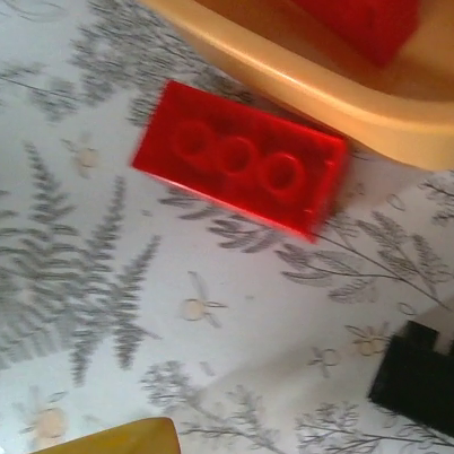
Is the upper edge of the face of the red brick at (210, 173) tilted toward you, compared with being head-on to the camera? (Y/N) N
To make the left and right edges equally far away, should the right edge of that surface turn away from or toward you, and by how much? turn it 25 degrees away from me
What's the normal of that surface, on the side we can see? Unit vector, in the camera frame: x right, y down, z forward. x=-0.38, y=-0.15, z=-0.91
